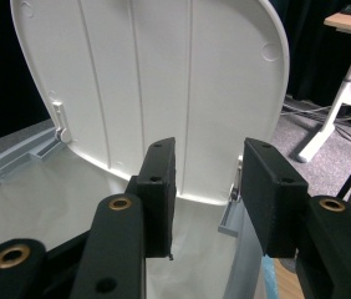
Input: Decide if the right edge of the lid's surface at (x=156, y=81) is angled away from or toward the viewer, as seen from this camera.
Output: Toward
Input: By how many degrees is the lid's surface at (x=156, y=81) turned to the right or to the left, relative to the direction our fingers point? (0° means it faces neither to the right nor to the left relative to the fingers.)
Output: 26 degrees left
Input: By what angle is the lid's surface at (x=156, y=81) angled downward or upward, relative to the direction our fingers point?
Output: 23 degrees down
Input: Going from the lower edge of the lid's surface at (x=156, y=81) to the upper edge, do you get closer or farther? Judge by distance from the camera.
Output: Closer
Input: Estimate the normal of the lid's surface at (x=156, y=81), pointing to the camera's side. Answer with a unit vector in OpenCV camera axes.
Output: [-0.43, 0.59, -0.69]
